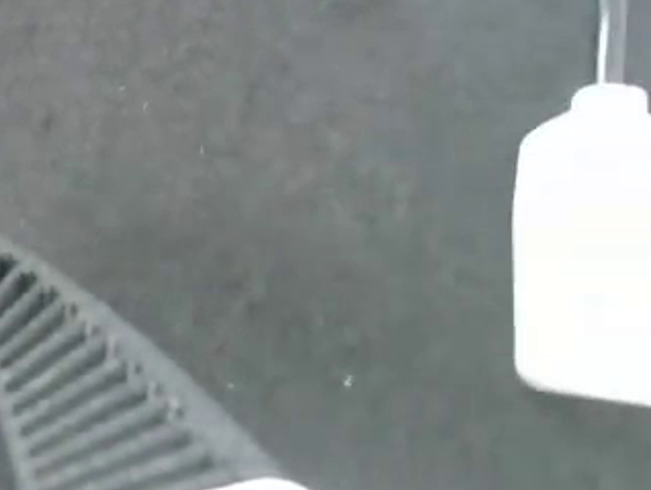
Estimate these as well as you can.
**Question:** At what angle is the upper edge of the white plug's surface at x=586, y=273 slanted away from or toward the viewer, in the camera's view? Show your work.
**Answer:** Normal (right, down, forward): x=-0.28, y=-0.08, z=-0.96
Result: 3 deg away

